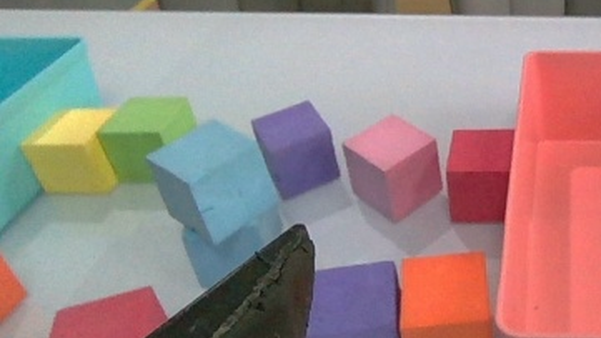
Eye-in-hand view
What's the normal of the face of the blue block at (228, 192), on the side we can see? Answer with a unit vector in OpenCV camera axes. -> x=0.66, y=0.32, z=-0.67
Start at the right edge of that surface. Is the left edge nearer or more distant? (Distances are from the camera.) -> Nearer
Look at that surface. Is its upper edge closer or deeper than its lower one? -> Closer
